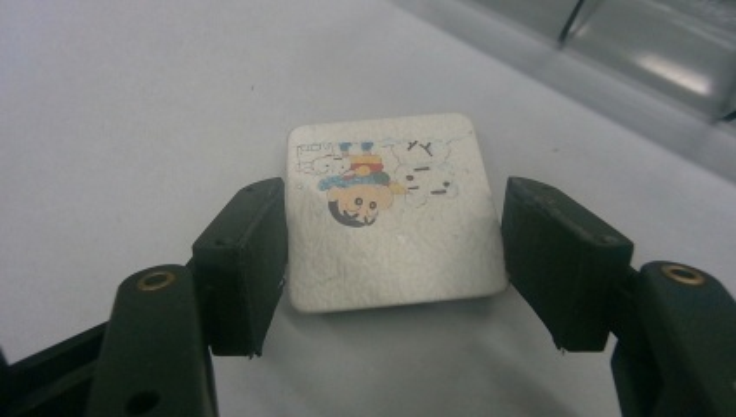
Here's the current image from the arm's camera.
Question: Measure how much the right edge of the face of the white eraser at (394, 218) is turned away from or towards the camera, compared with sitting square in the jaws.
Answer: 3 degrees towards the camera

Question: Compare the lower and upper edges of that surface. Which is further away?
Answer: the upper edge

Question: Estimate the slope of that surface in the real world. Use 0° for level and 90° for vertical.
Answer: 4 degrees

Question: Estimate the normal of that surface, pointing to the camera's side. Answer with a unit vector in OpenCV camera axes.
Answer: [-0.04, -0.34, -0.94]

